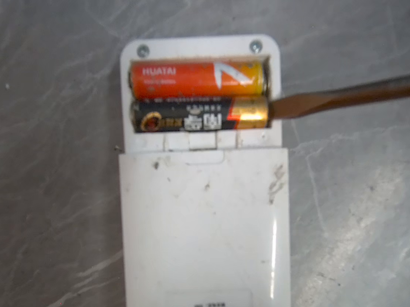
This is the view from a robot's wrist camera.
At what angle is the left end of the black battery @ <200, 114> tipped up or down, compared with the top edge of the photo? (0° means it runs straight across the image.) 1° down.
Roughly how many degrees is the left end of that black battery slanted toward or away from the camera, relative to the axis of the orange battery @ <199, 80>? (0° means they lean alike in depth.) 2° away.
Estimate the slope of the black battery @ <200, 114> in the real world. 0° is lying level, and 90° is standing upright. 5°.
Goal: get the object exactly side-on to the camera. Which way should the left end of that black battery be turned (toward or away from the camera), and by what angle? Turn it 5° toward the camera.
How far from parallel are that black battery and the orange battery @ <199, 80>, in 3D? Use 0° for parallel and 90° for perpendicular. 2°.
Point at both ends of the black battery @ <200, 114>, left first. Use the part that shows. <130, 116> and <268, 113>
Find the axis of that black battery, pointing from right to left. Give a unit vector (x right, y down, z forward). [-1.00, 0.02, 0.06]
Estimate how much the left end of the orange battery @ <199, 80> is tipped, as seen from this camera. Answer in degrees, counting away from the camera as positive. 2
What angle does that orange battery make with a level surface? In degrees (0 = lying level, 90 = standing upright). 7°.
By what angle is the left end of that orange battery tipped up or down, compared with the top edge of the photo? 1° down.
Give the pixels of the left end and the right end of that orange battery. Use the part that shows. <129, 81> and <267, 79>
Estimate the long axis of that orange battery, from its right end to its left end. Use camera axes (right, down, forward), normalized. [-1.00, 0.02, 0.02]
